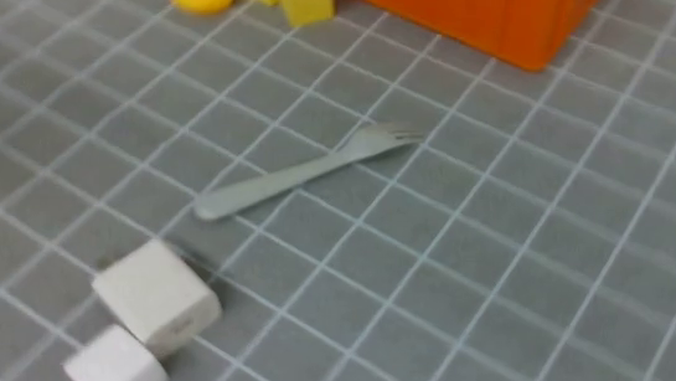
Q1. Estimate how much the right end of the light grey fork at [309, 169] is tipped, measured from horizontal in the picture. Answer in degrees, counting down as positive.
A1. -23

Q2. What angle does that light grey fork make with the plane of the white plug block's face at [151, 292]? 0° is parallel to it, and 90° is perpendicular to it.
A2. 1°

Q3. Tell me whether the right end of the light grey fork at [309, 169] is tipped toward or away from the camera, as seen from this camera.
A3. Away

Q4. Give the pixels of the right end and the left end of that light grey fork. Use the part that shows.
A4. [417, 122] and [197, 217]

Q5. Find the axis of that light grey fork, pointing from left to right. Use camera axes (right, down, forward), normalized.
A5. x=0.88, y=-0.40, z=0.25

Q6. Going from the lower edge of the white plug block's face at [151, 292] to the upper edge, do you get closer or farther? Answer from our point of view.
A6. Farther

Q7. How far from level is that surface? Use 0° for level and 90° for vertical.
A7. 1°

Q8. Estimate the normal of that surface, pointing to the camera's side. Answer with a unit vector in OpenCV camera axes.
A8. x=-0.07, y=-0.62, z=-0.78

